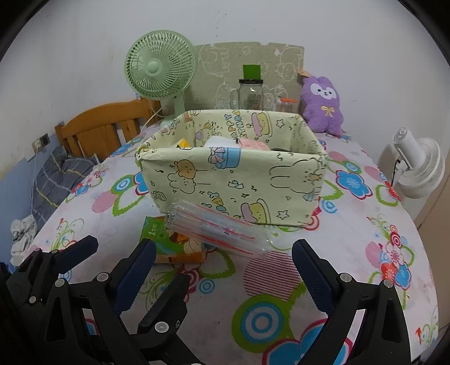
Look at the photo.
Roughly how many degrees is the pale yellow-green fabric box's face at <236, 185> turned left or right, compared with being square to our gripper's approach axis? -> 11° left.
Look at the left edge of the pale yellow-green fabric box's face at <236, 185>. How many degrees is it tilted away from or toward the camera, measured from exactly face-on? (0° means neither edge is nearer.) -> 8° away.
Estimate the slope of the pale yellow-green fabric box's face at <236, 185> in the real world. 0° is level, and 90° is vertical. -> 89°.
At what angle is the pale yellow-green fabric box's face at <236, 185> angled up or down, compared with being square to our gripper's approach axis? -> 28° down.
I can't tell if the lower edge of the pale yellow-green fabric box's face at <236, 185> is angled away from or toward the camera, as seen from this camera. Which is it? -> Away.
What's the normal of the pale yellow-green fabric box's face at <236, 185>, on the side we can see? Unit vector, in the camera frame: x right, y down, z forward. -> (-0.16, 0.62, -0.77)
